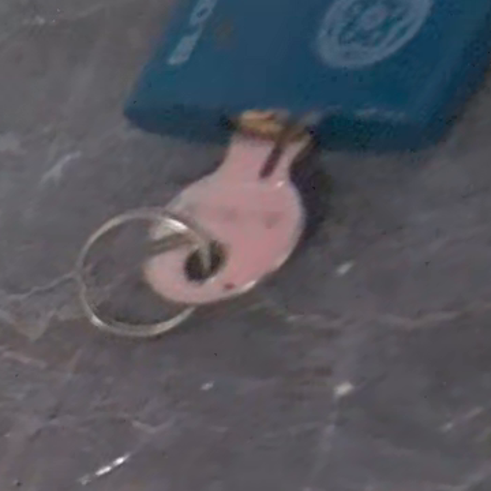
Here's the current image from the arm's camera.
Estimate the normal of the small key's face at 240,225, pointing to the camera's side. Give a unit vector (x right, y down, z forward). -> x=-0.40, y=-0.32, z=-0.86
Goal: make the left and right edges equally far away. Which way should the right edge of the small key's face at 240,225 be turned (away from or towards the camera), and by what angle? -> turn it away from the camera by 25 degrees
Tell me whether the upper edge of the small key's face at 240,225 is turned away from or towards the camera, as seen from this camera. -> away
